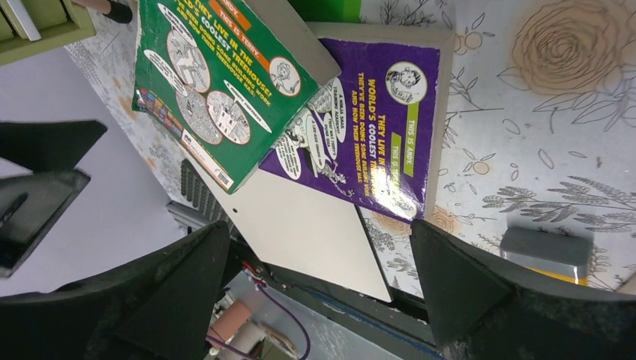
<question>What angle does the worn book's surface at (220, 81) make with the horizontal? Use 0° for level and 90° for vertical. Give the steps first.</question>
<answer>Normal (right, down, forward): [-0.58, 0.58, -0.57]
Up: [-0.62, 0.57, -0.55]
Result: 3°</answer>
